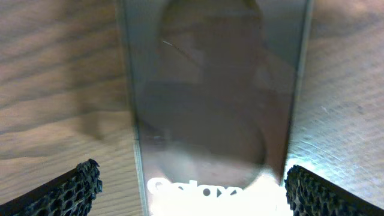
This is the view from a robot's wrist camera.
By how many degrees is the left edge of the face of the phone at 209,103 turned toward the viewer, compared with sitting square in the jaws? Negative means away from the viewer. -7
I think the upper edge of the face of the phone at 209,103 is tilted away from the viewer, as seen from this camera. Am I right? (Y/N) N
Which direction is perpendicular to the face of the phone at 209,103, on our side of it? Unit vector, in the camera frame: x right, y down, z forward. (-0.13, 0.30, -0.94)
